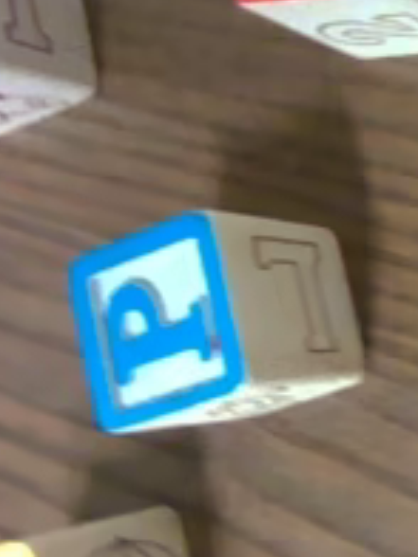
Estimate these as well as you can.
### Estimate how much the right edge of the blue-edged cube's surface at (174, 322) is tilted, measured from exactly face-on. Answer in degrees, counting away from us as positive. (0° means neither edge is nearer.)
-46

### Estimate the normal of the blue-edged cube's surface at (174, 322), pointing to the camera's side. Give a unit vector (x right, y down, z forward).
[-0.70, -0.04, -0.71]

